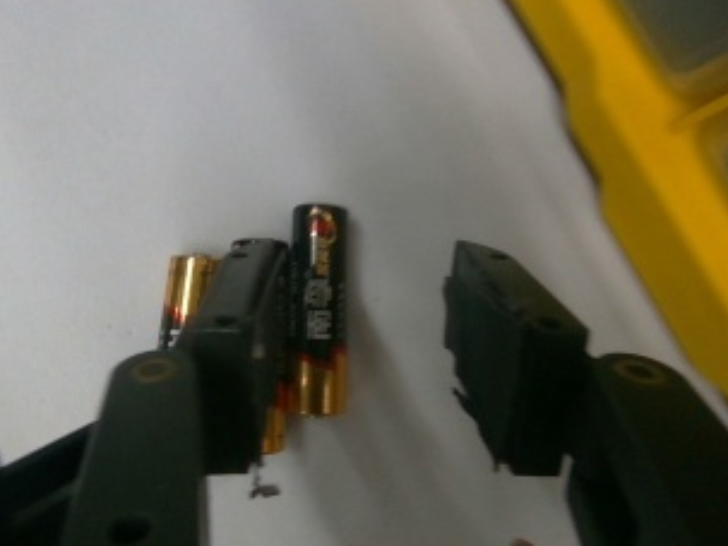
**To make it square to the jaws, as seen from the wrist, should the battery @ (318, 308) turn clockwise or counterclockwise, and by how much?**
Turn it 2 degrees clockwise

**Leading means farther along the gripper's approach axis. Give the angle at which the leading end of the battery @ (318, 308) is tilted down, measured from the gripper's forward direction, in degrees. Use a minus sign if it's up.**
-64

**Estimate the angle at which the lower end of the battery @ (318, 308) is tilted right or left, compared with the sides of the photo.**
2 degrees right

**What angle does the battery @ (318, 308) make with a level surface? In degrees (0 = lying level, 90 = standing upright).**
1 degree

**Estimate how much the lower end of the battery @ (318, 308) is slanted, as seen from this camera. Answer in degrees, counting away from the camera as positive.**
-2

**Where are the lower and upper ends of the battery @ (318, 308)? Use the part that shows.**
(321, 414) and (315, 205)

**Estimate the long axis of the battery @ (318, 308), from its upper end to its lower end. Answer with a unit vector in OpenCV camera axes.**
(0.04, 0.99, -0.10)

